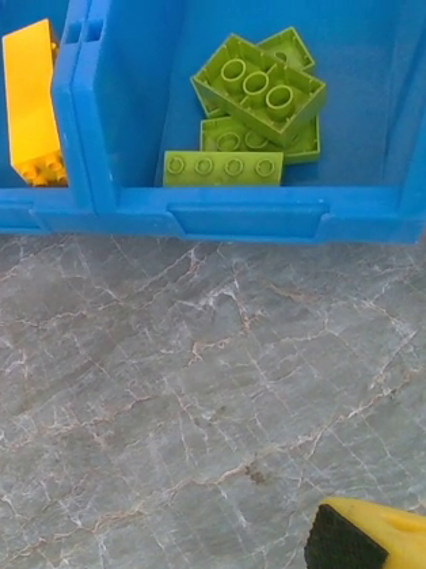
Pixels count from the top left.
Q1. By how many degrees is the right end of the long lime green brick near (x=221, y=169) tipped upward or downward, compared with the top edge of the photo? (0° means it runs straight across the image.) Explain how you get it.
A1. Ends: right (x=282, y=172); left (x=164, y=166)
Result: 3 degrees downward

